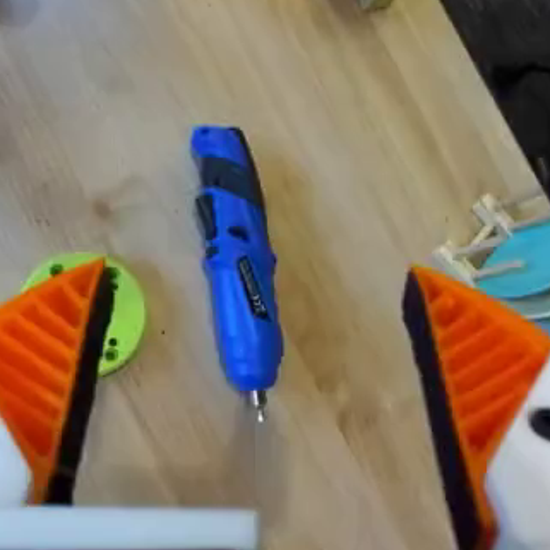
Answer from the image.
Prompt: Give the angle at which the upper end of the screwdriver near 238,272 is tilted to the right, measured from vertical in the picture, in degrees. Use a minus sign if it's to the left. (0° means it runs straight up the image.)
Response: -8

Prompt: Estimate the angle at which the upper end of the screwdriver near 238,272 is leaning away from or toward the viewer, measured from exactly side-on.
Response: Away from the viewer by 14 degrees

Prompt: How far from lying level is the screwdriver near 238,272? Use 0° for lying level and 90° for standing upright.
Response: 3 degrees

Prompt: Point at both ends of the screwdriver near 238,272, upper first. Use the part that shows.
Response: 218,123 and 258,421

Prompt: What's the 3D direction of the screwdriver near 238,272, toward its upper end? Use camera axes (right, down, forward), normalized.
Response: [-0.14, -0.97, 0.22]

